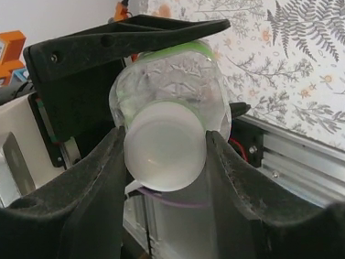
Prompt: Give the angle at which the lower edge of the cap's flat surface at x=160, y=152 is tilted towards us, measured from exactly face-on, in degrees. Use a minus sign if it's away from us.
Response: -15

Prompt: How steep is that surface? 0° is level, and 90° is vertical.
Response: 57 deg

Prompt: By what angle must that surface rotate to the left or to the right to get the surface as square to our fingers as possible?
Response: 0 deg

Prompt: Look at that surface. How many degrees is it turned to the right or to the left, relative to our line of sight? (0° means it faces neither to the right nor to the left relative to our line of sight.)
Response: Left by 2 deg

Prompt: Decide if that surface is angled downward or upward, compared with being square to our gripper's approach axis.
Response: Up

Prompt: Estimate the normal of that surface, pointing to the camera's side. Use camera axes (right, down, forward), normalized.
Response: [0.00, 0.20, -0.98]

